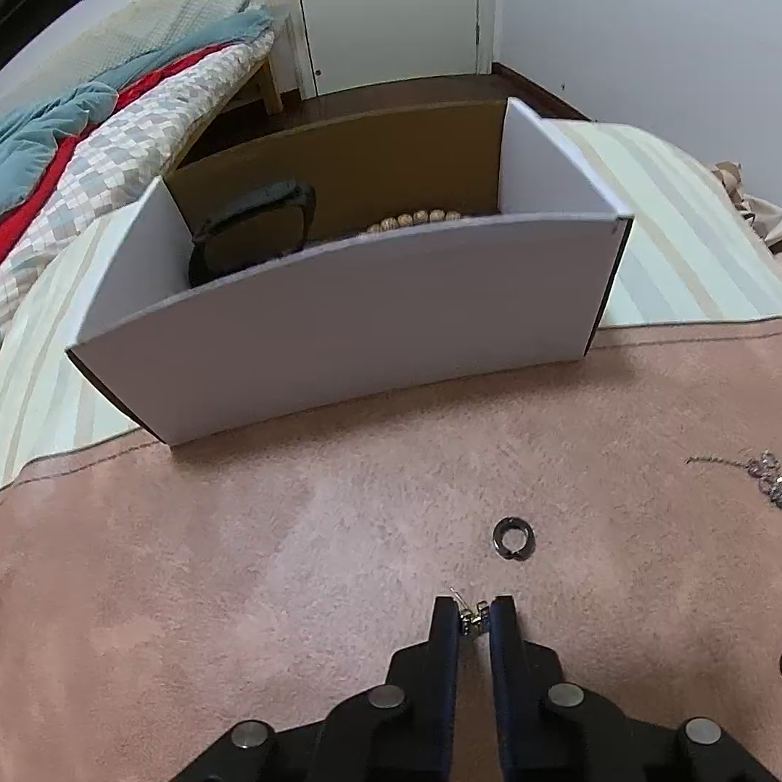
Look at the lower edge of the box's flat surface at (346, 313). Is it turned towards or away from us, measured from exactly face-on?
Away from us
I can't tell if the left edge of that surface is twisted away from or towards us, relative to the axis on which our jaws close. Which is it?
Towards us
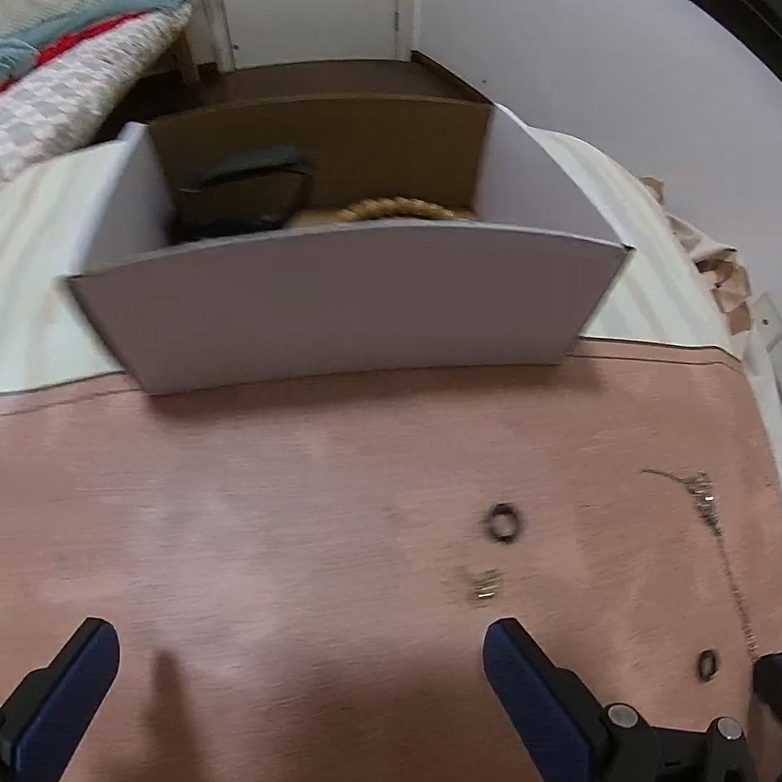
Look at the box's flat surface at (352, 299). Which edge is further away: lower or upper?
The lower edge
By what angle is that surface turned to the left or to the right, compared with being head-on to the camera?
To the right by 12 degrees
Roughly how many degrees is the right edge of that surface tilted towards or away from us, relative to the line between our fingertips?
Away from us by 5 degrees
